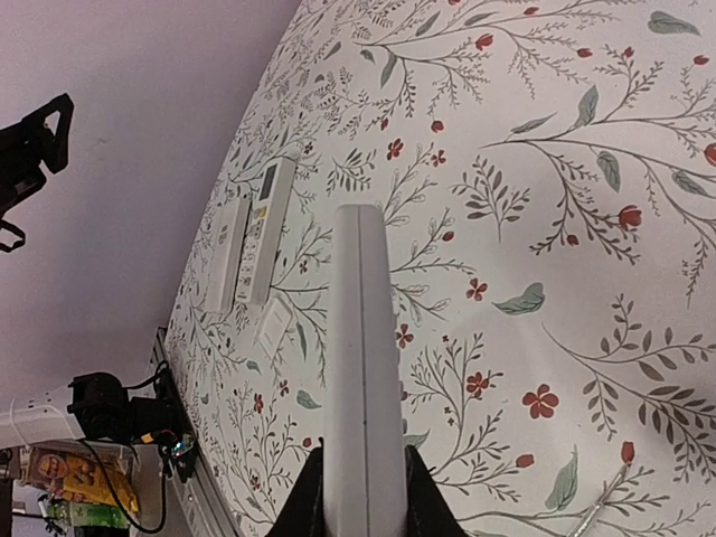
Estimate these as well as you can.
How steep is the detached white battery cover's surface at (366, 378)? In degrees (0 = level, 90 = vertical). 53 deg
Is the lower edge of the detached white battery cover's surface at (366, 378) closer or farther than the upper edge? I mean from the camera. closer
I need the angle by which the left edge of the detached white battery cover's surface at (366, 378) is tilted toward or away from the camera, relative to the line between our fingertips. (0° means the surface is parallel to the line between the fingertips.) toward the camera by 5 deg
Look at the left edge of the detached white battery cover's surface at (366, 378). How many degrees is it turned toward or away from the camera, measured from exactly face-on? toward the camera by 5 deg
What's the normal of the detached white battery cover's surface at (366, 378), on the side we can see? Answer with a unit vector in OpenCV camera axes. x=0.07, y=-0.64, z=-0.77
